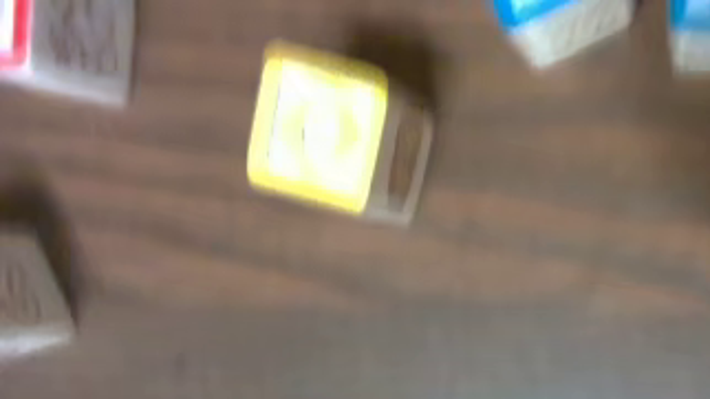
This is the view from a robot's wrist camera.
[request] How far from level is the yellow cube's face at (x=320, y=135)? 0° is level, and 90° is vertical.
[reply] 0°
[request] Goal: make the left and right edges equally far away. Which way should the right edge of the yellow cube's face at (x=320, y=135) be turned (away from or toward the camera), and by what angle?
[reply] Turn it away from the camera by 28°
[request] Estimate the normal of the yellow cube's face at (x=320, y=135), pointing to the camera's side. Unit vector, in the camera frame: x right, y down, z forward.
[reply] x=-0.43, y=-0.09, z=-0.90
